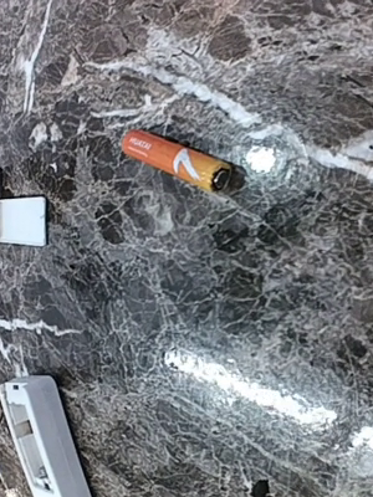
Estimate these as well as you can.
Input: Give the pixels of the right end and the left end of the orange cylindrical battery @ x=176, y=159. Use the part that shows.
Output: x=227, y=182 and x=124, y=137
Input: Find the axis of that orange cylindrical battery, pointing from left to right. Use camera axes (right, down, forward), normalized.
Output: (0.73, 0.43, -0.53)
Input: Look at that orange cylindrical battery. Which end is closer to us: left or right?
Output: right
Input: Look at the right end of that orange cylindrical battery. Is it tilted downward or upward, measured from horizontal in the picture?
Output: down
